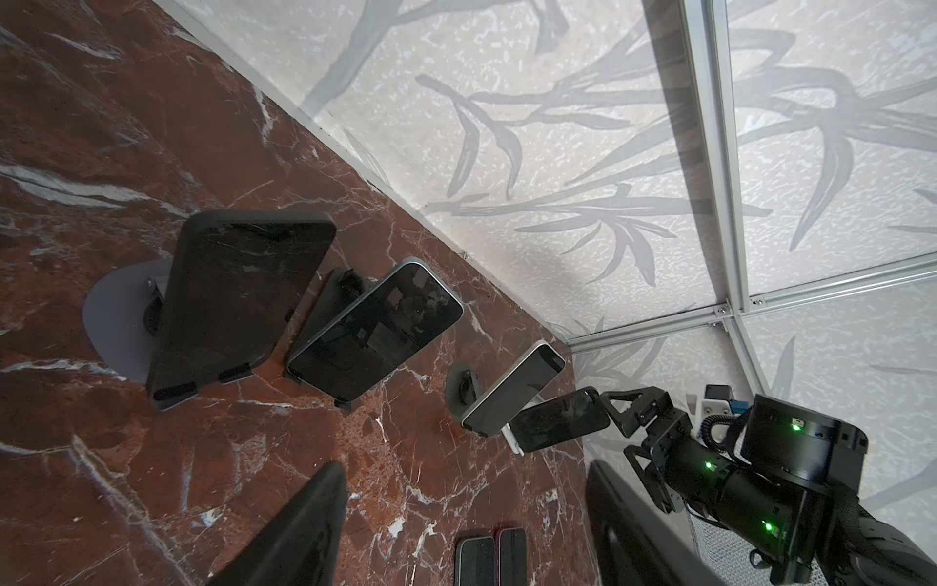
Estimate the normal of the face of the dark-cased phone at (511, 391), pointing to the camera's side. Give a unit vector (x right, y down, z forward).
[0.36, 0.51, -0.78]
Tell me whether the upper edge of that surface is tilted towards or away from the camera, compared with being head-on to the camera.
Towards.
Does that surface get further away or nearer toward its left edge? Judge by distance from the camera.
Nearer.
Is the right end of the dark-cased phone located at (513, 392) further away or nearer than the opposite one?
Nearer.
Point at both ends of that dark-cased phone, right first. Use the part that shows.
(555, 350) and (469, 434)
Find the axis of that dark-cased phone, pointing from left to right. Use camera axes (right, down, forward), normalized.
[0.70, -0.70, -0.14]
